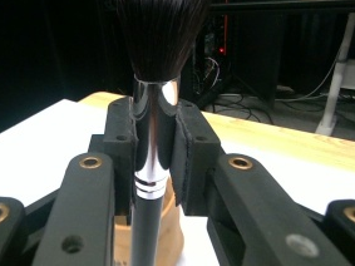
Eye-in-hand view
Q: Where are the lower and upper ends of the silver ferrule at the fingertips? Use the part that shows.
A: x=150, y=199 and x=160, y=77
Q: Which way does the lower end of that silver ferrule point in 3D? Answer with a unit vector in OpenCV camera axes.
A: (-0.11, 0.89, 0.44)
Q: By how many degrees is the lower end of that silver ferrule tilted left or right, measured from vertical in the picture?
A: left by 5°
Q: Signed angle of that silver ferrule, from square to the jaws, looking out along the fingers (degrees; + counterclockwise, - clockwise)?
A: -2
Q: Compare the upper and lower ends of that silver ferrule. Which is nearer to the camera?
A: the upper end
